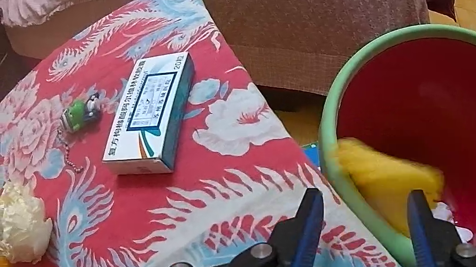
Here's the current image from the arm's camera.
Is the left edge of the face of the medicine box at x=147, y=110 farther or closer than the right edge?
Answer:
Farther.
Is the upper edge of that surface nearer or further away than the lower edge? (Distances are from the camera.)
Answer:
Further away.
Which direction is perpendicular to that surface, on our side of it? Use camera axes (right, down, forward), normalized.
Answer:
(-0.24, -0.54, -0.81)
